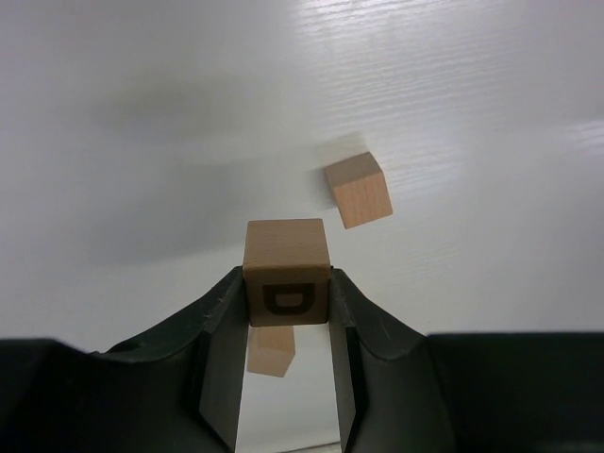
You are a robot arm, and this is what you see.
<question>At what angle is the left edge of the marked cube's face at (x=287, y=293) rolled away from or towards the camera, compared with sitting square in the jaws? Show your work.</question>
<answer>Normal (right, down, forward): [0.03, 0.47, -0.88]
Line between the fingertips: [1.00, -0.01, -0.01]
Result: 2° towards</answer>
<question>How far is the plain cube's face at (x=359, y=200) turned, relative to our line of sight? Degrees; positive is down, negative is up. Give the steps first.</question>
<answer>Normal (right, down, forward): [0.07, 0.59, -0.81]
Result: 33</answer>
